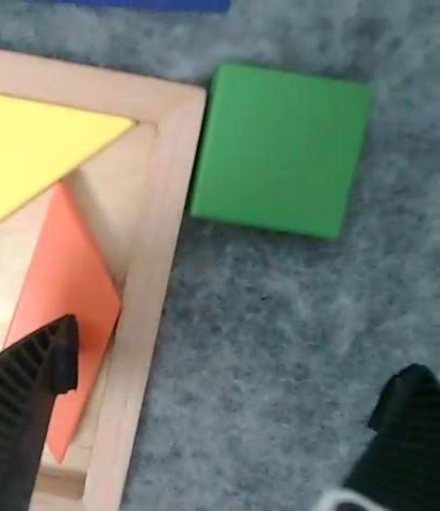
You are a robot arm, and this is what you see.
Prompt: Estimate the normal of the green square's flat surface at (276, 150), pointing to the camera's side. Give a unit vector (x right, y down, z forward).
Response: (0.15, 0.28, -0.95)

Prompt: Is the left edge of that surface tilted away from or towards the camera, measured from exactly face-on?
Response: towards

